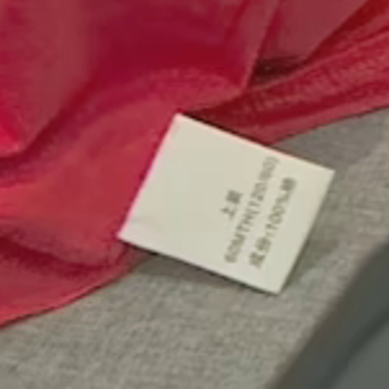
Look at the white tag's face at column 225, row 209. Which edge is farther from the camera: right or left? left
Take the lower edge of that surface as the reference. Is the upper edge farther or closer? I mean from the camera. closer
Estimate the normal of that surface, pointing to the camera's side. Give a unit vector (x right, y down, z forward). x=-0.23, y=0.14, z=-0.96
